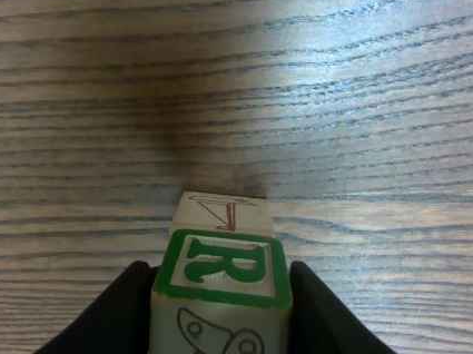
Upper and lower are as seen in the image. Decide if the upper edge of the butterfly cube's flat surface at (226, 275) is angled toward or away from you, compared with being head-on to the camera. Away
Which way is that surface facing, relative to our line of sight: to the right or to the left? Right
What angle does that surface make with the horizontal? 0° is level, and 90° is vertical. 85 deg
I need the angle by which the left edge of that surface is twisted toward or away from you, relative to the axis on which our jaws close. 4 deg toward
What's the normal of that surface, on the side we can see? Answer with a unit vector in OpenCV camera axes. (0.10, -0.91, -0.41)
